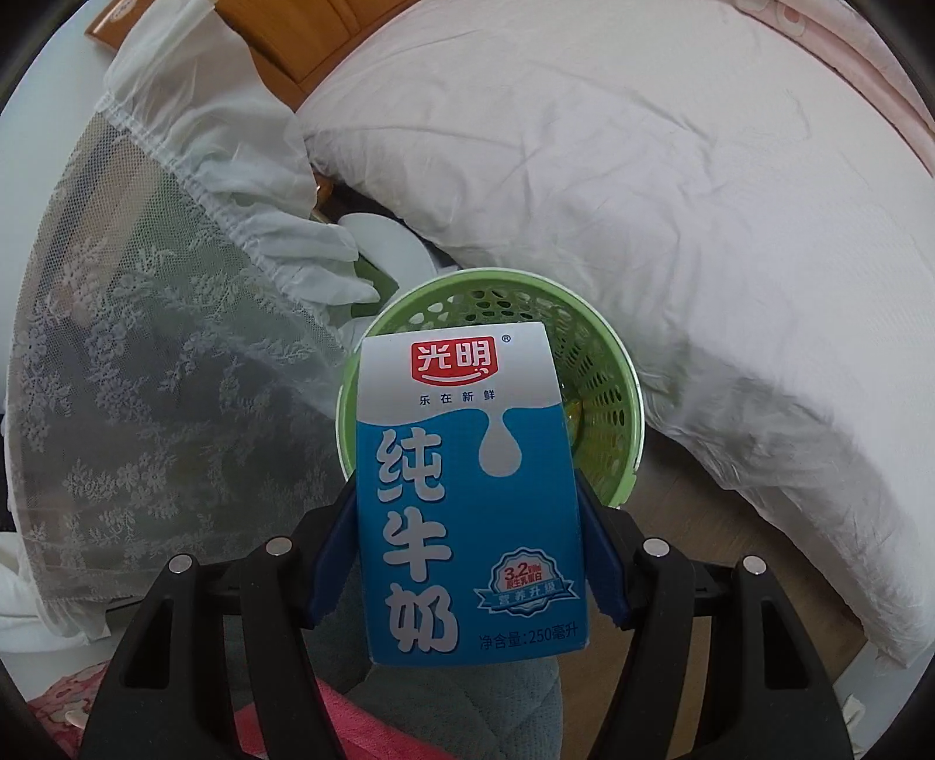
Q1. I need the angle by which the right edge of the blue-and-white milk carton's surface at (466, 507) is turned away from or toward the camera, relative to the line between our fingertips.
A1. Toward by 1 deg

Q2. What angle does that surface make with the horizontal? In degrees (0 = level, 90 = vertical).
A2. 24 deg

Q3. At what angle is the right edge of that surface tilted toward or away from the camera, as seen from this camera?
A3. Toward by 1 deg

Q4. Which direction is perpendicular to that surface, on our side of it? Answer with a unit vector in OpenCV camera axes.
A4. (-0.02, -0.46, -0.89)

